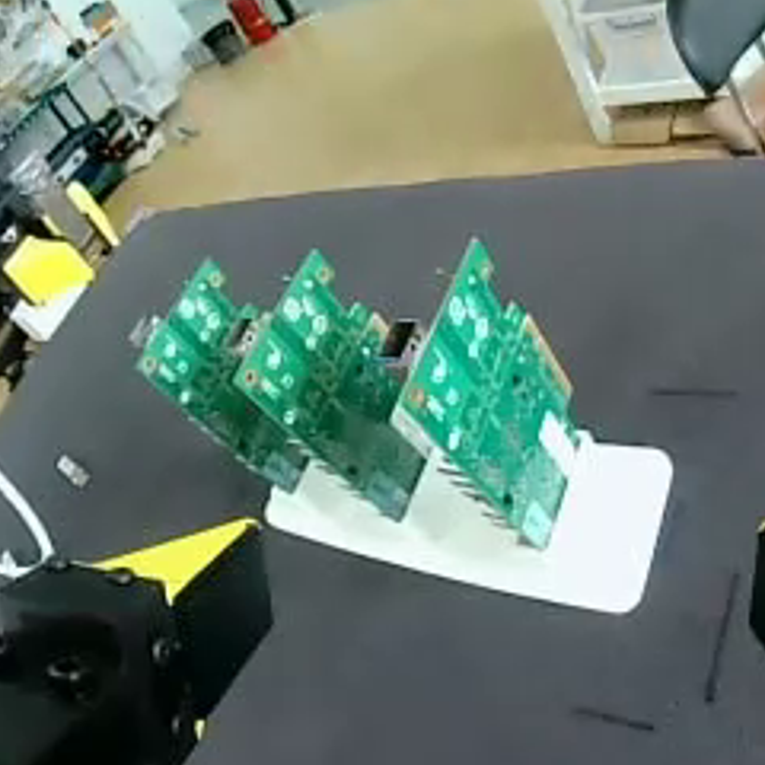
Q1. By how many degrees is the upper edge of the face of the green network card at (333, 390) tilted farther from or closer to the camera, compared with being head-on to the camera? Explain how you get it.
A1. Normal (right, down, forward): [0.74, 0.04, -0.67]
Result: 4 degrees closer.

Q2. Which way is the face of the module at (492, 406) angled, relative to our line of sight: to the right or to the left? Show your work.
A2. Normal (right, down, forward): [0.76, 0.07, -0.65]
Result: Right.

